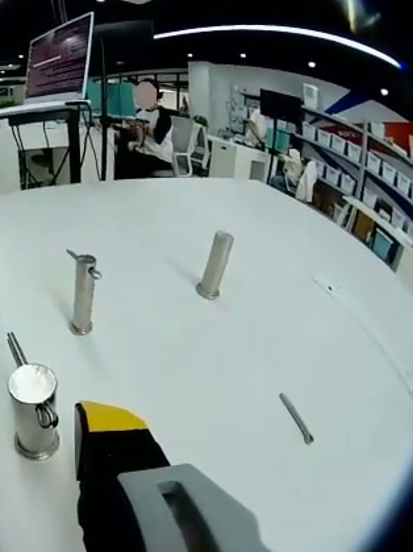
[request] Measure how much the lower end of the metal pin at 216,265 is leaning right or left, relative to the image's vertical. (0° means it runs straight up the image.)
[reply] Left by 17 deg.
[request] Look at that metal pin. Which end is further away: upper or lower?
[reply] Lower.
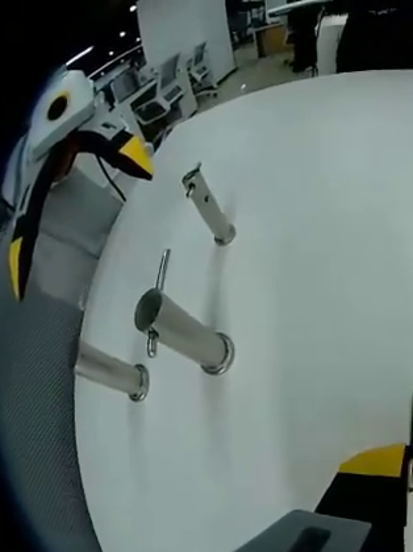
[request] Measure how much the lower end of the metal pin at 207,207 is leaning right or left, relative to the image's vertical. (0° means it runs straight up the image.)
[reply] Right by 32 deg.
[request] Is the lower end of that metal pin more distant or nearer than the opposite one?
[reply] More distant.
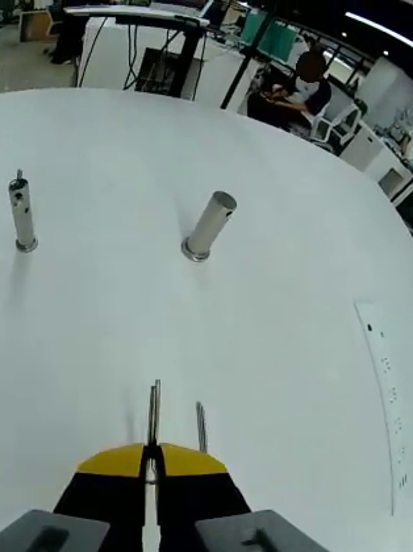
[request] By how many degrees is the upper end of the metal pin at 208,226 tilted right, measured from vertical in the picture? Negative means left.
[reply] 31
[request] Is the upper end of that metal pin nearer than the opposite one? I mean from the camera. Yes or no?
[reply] Yes.
